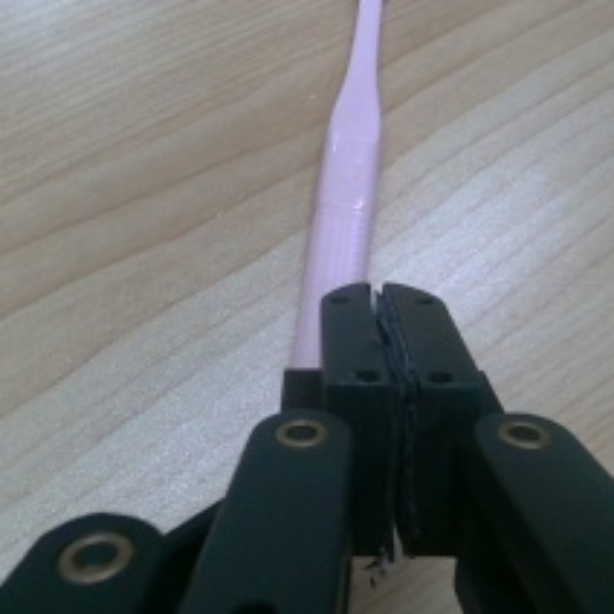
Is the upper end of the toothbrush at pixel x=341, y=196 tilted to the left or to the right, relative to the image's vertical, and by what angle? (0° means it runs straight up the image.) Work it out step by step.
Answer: Ends: upper x=377, y=0; lower x=309, y=369
Result: 11 degrees right.
